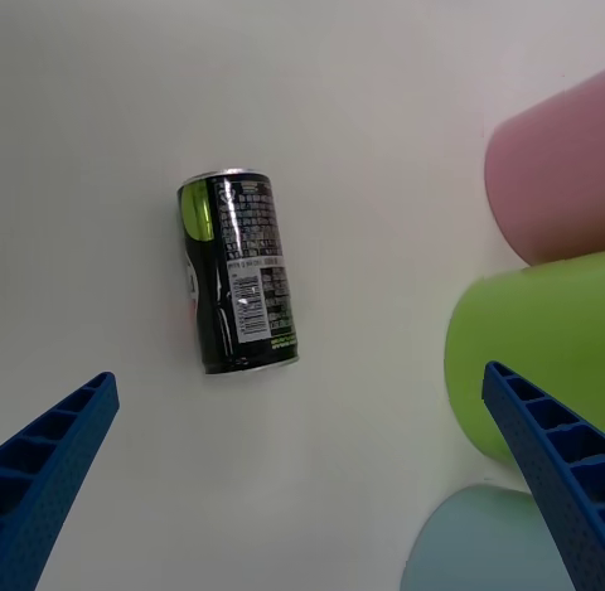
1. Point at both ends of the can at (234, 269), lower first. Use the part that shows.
(248, 370) and (220, 170)
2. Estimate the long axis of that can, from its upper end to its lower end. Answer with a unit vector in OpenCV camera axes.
(0.16, 0.99, -0.06)
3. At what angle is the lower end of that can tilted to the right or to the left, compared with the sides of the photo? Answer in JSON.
{"direction": "right", "degrees": 8}
